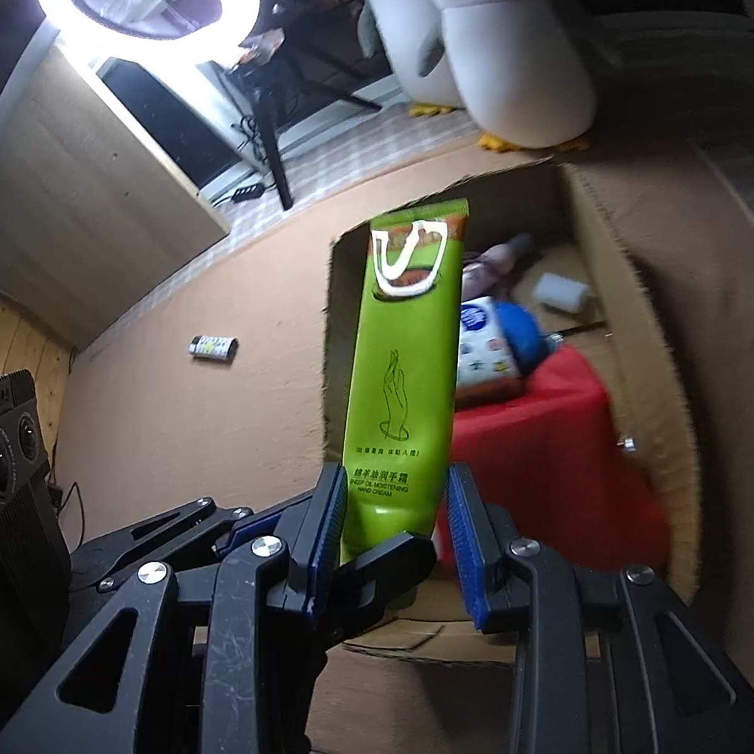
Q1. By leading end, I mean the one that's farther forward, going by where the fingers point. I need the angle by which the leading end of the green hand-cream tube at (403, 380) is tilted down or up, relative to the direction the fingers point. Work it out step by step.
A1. Ends: upper (417, 193); lower (387, 567)
Axis, lower to upper (right, down, forward): [0.10, -0.96, 0.27]
Fingers: [0.04, -0.26, 0.96]
Result: up by 59°

